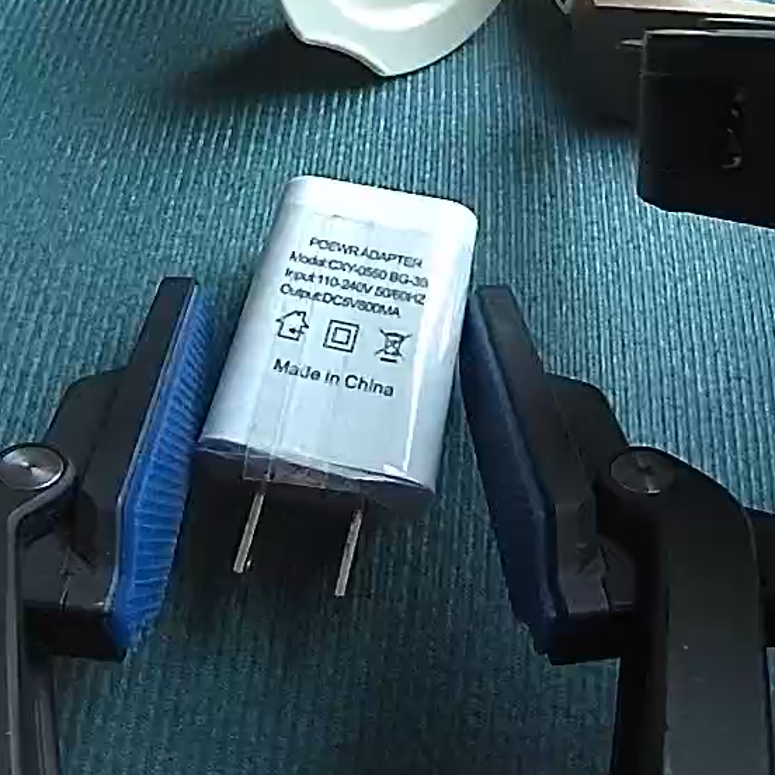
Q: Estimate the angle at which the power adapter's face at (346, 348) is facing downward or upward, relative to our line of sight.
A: up by 25°
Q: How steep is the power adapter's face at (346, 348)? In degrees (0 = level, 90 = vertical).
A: 5°
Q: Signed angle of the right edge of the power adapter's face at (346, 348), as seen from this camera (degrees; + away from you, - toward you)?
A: 3
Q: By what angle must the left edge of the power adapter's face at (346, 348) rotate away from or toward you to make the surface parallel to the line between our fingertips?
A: turn it away from me by 1°
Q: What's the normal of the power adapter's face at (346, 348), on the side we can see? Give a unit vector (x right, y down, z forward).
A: x=0.09, y=-0.39, z=-0.92
